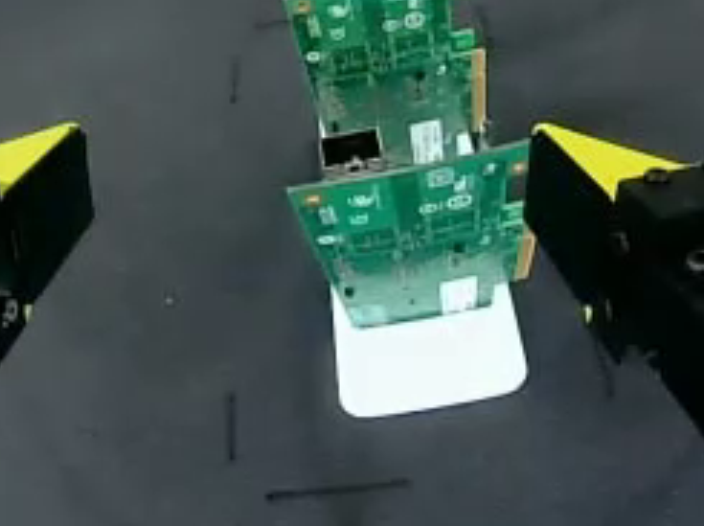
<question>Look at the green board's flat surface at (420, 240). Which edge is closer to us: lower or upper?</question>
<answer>upper</answer>
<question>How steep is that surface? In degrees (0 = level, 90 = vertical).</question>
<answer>89 degrees</answer>
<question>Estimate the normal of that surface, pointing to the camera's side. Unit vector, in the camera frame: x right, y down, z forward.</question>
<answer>(0.09, 0.90, -0.43)</answer>
